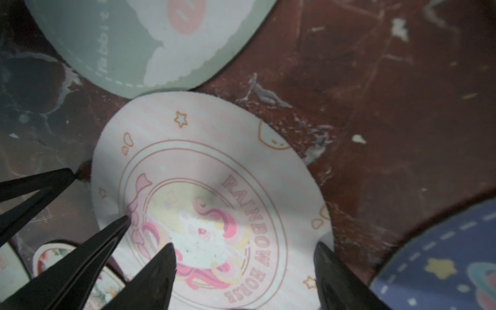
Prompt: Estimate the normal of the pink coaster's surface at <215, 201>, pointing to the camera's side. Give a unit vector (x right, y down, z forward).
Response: x=-0.25, y=0.28, z=-0.92

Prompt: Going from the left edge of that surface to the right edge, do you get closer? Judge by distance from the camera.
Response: Yes

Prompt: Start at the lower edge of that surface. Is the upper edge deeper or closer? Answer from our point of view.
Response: Closer

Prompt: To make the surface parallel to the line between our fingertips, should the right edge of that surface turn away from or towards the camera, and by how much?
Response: Turn it away from the camera by 16 degrees

